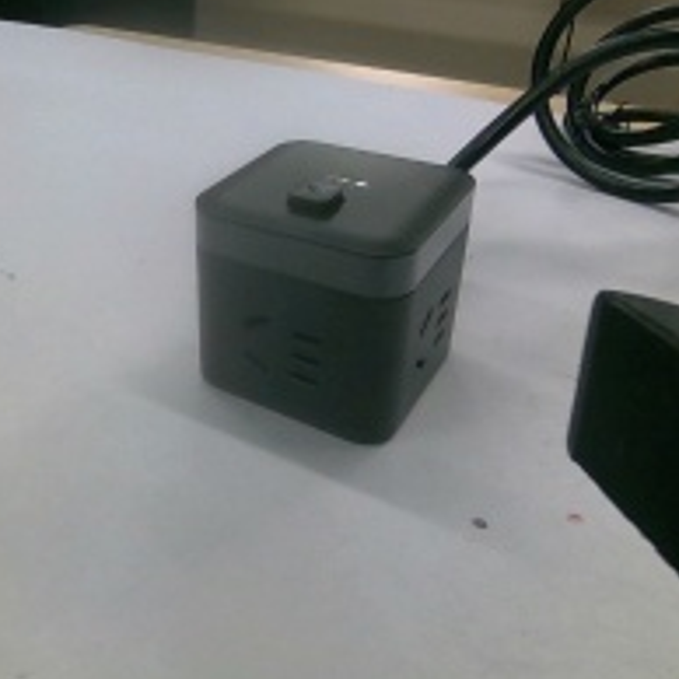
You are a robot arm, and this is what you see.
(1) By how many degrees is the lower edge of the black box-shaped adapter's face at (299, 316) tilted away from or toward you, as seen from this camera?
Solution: 31° away
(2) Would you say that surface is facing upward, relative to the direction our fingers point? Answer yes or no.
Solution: No
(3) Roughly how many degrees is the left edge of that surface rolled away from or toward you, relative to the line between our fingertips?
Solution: 35° away
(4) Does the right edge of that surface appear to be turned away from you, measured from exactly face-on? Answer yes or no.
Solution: No
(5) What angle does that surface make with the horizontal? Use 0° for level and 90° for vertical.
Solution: 89°
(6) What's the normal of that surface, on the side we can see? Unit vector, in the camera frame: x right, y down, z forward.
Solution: [-0.40, 0.49, -0.77]
